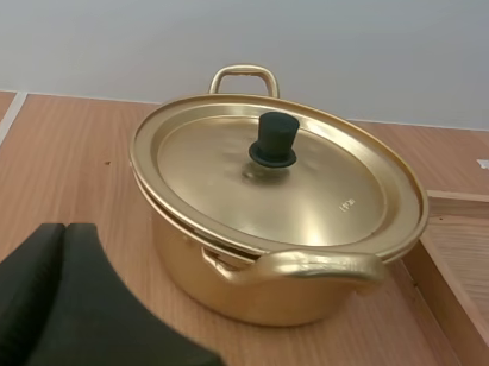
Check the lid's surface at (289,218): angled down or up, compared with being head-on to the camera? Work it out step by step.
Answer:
Normal (right, down, forward): [0.19, -0.80, -0.57]
Result: Up.
